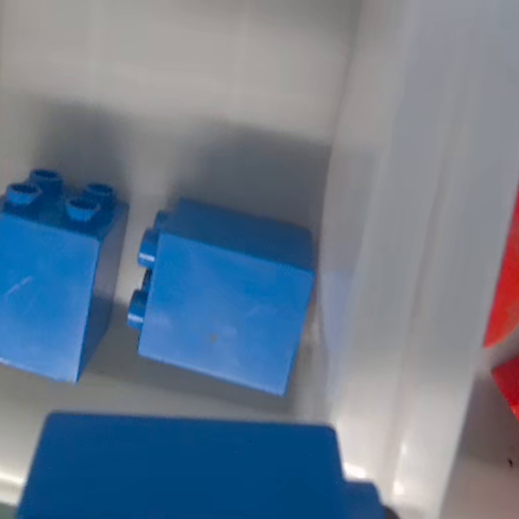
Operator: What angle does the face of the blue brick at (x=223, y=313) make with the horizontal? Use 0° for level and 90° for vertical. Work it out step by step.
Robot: Normal (right, down, forward): (-0.03, 0.28, -0.96)
Up: (-0.06, 0.34, -0.94)
Result: 4°
